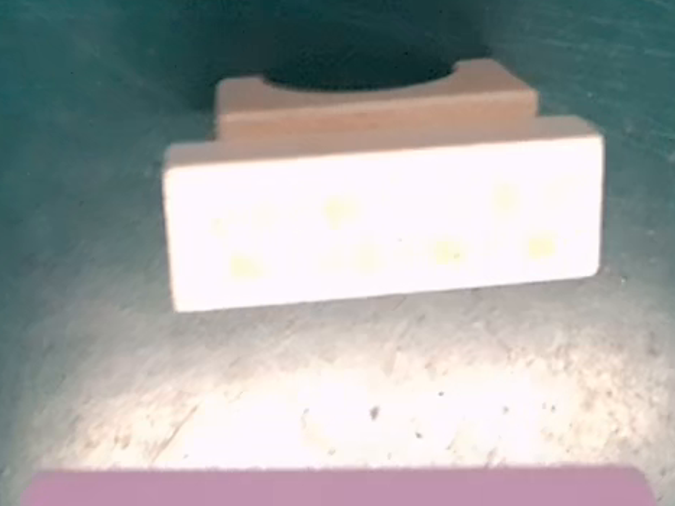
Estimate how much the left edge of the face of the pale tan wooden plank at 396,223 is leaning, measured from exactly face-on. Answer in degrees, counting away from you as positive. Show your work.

Normal (right, down, forward): (0.05, 0.45, -0.89)
Result: -7

